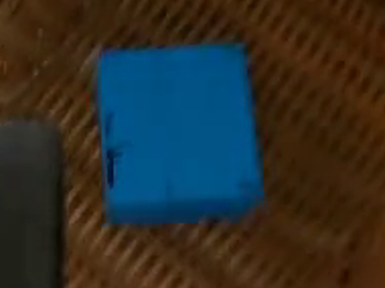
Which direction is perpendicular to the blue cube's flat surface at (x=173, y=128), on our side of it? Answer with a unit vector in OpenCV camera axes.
(0.05, -0.14, -0.99)
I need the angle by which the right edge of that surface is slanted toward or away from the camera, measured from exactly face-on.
Away by 2°
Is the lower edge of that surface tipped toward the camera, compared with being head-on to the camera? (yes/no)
Yes
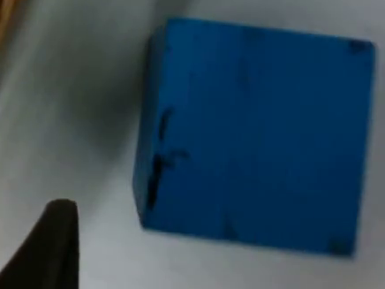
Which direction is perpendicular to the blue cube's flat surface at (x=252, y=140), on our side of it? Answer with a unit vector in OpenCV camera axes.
(0.15, 0.03, -0.99)
